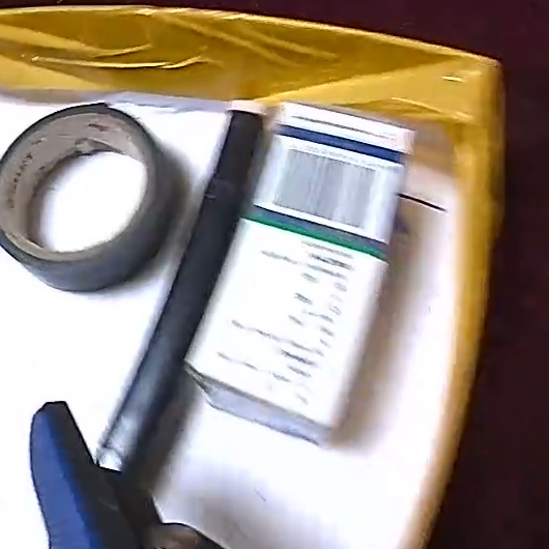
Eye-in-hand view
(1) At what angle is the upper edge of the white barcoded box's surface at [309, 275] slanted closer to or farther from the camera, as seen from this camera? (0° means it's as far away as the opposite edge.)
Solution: 22° farther from the camera
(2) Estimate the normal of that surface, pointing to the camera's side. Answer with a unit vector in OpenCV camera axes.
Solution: (-0.07, -0.37, -0.93)
